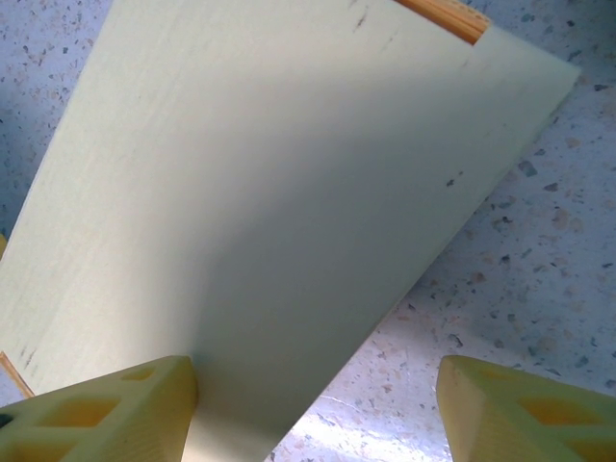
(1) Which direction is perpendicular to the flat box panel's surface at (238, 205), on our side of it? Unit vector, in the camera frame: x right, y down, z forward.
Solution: x=-0.33, y=0.09, z=-0.94
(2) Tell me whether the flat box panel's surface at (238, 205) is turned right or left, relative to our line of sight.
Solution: Left.
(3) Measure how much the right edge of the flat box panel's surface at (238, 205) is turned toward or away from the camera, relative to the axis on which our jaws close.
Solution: Toward the camera by 18 degrees.
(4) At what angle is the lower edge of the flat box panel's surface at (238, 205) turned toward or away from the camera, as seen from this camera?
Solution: Away from the camera by 2 degrees.
